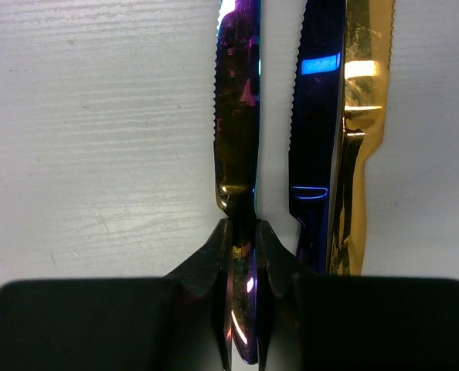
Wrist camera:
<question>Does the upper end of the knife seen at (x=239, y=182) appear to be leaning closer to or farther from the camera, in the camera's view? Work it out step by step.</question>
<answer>Ends: upper (x=234, y=0); lower (x=244, y=363)
Axis, lower to upper (right, down, forward): [-0.04, -0.95, -0.30]
Result: Closer</answer>
